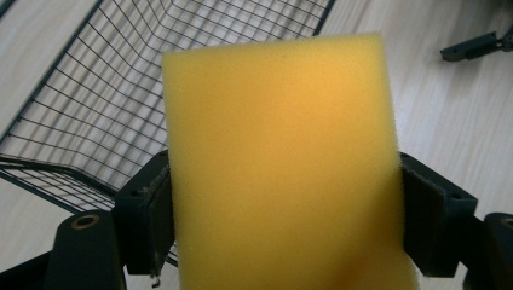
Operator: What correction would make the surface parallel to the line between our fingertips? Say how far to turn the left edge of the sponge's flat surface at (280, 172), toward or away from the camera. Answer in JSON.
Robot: {"turn": "away", "degrees": 2}
